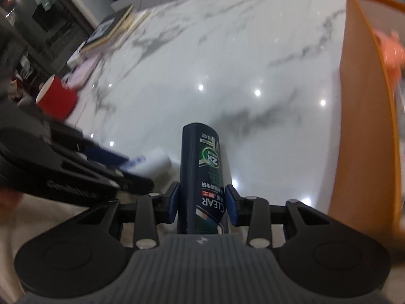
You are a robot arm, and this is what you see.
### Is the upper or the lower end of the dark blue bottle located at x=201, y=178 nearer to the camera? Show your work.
Ends: upper x=200, y=122; lower x=202, y=234
Axis, lower to upper (right, down, forward): x=-0.02, y=-0.80, z=0.60
Result: The lower end

